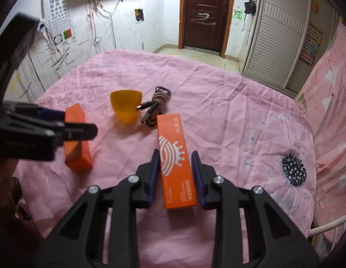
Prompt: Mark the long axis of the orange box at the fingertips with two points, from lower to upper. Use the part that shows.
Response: <181, 207> and <167, 113>

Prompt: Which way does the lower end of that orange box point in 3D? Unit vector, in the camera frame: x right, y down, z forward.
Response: x=0.12, y=0.83, z=-0.55

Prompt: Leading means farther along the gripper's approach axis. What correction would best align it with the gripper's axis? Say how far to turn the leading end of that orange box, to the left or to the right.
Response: turn it 10° right

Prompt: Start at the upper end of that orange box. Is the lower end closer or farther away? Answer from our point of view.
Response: closer

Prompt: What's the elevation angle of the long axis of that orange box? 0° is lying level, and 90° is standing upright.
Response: 1°

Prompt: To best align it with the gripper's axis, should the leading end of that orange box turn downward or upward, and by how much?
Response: turn it 37° down

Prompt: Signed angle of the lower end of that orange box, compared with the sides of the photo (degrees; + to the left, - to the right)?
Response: -8

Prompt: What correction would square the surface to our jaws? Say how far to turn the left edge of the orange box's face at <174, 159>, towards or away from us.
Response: turn it 3° towards us

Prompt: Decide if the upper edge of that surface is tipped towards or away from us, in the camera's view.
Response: away

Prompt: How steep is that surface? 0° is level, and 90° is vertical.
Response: 4°

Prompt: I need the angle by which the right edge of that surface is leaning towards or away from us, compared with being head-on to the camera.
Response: 3° towards

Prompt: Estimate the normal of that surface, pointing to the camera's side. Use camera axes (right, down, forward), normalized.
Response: x=-0.06, y=-0.55, z=-0.84

